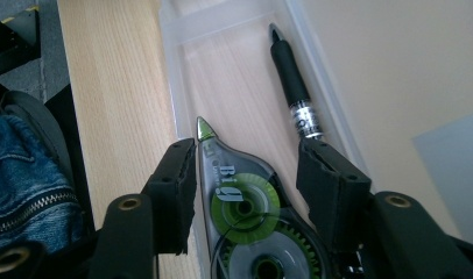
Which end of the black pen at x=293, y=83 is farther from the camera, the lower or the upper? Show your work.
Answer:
Ends: lower x=313, y=140; upper x=271, y=23
Axis, upper to lower (right, down, forward): (0.23, 0.92, -0.32)
Result: The upper end.
